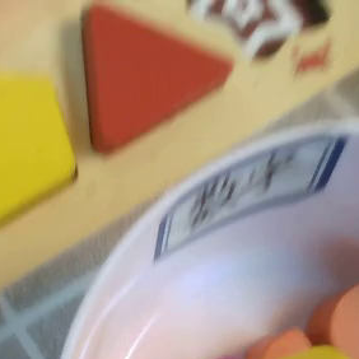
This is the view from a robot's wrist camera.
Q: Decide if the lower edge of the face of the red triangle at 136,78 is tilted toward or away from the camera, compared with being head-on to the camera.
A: toward the camera
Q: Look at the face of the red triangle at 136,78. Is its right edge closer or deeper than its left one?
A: deeper
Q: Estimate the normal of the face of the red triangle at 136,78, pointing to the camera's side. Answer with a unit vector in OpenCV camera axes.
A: [0.24, -0.34, -0.91]
